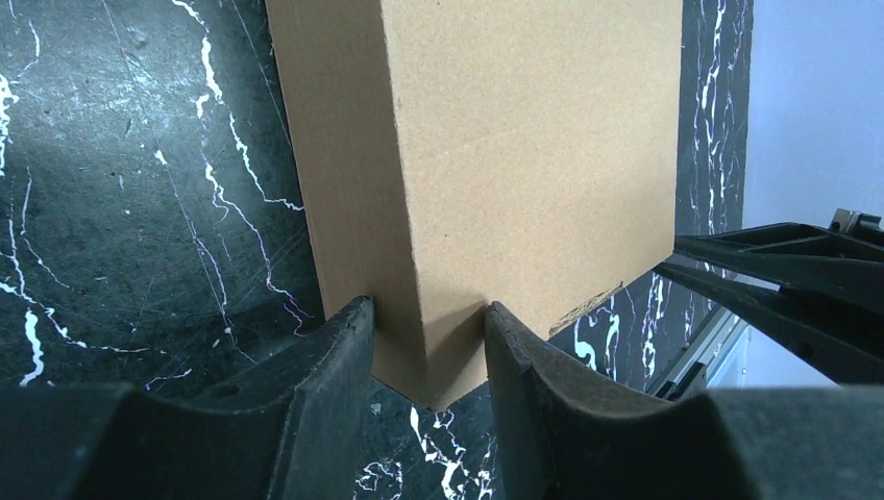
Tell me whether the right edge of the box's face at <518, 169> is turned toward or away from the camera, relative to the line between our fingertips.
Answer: away from the camera
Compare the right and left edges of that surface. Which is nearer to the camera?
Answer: the left edge
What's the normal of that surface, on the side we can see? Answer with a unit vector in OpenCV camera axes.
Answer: x=0.66, y=0.13, z=-0.74
